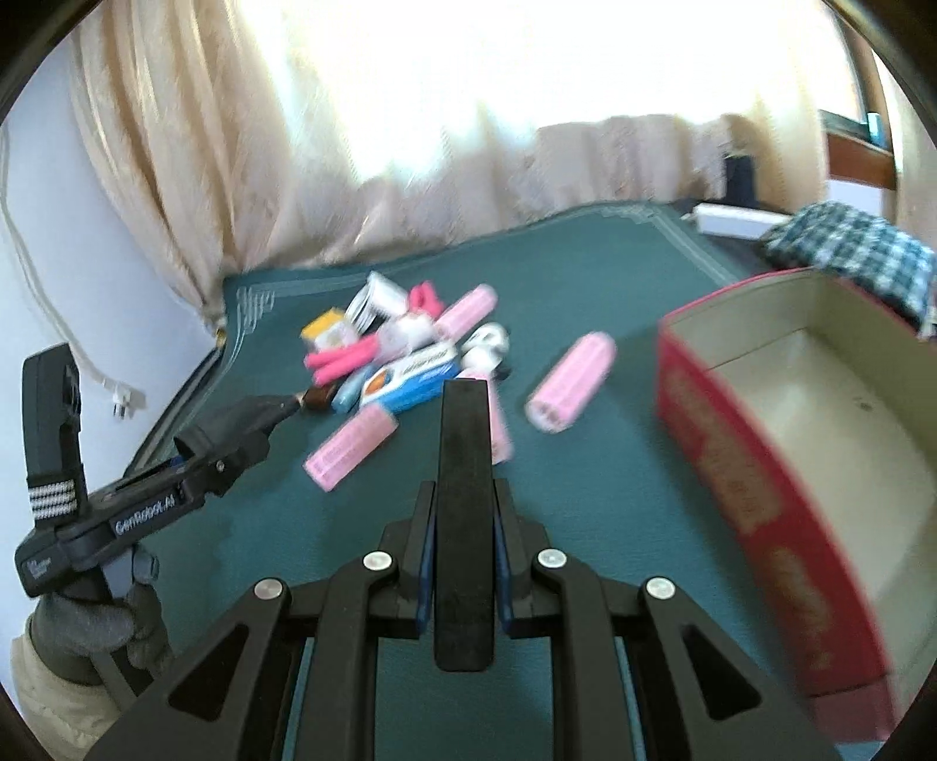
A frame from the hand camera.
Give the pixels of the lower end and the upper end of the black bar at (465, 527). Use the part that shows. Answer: (461, 671) and (467, 380)
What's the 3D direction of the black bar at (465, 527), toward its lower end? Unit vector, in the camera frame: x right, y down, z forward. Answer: x=-0.01, y=0.77, z=-0.64
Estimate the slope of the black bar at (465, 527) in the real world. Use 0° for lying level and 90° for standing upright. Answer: 10°
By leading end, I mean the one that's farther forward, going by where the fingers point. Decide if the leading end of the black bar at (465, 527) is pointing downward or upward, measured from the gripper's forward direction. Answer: up
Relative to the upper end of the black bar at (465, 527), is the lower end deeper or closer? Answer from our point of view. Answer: closer
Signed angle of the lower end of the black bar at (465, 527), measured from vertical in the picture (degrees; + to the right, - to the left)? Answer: -1
